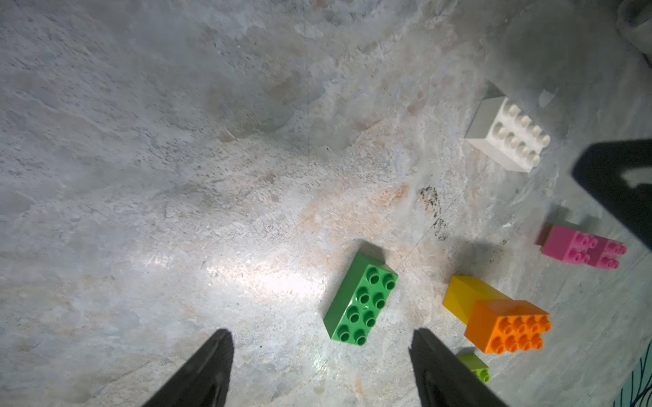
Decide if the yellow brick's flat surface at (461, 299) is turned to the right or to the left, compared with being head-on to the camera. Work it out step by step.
Normal (right, down, forward): (-0.89, -0.11, -0.44)
Result: left

